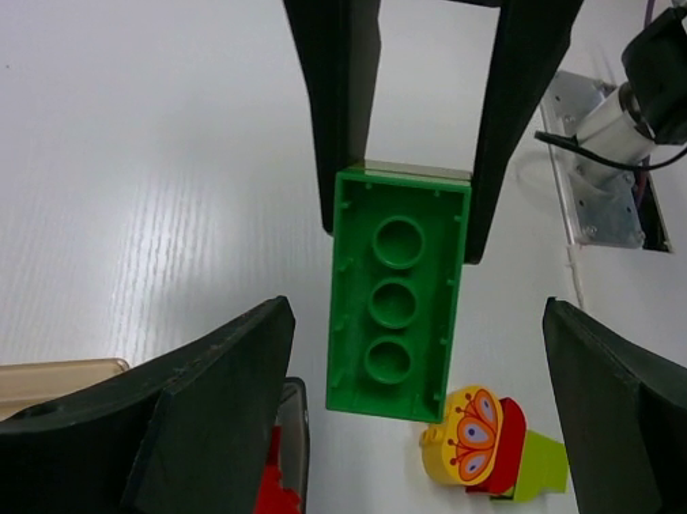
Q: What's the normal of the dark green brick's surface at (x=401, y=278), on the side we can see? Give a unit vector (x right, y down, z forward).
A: x=-0.23, y=0.28, z=-0.93
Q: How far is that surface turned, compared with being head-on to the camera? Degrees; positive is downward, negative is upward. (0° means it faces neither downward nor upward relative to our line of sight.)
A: 18
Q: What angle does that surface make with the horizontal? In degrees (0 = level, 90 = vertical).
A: 47°
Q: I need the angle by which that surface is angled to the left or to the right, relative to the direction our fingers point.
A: 4° left
